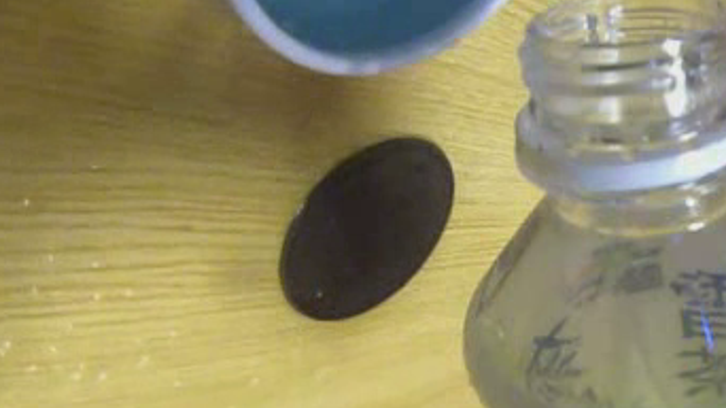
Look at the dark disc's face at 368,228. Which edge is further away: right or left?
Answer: right
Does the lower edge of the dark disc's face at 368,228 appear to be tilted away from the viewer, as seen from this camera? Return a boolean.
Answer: true
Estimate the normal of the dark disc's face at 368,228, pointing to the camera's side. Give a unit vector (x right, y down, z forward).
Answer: (0.67, 0.44, -0.60)
